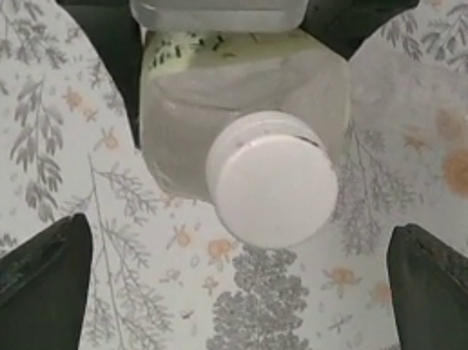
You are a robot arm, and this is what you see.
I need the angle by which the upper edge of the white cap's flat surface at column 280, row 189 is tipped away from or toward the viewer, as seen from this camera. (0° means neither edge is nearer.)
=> 23° toward
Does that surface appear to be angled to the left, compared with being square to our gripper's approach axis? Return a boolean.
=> false
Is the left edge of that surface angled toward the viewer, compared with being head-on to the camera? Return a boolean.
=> true
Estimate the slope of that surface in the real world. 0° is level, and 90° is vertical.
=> 37°
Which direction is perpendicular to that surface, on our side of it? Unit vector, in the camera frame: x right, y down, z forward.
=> [0.14, 0.37, -0.92]
